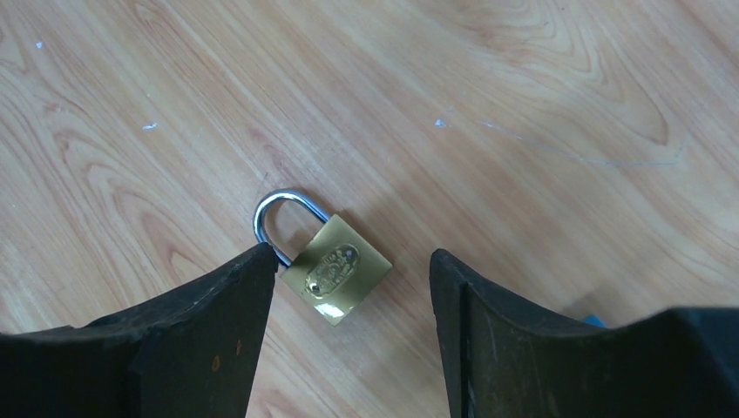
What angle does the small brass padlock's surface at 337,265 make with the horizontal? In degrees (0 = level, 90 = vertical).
6 degrees.
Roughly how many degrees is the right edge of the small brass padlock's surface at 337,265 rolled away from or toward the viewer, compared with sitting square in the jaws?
8 degrees toward.
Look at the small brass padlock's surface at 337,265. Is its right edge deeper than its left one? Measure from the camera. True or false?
False.
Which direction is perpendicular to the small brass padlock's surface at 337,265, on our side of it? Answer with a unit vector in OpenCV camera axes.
[-0.15, 0.04, -0.99]
